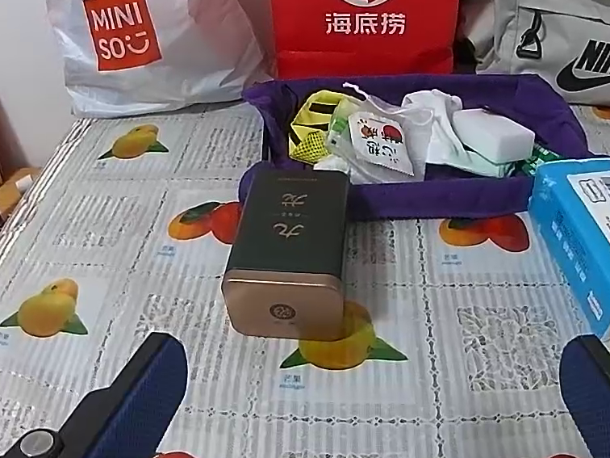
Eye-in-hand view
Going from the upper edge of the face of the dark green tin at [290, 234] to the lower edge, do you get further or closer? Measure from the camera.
Closer

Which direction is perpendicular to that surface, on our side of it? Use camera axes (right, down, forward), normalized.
(-0.06, -0.71, -0.70)

